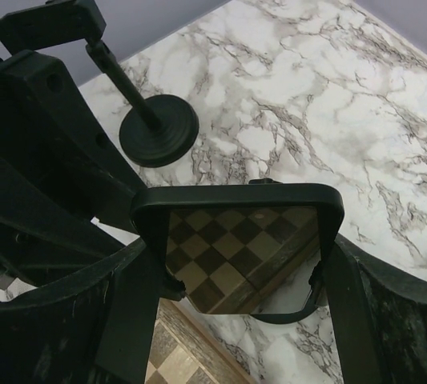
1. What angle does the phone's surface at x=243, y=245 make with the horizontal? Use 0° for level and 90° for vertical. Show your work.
Normal (right, down, forward): x=-0.06, y=0.83, z=-0.56
Up: x=-0.28, y=-0.39, z=-0.88
Result: 79°.
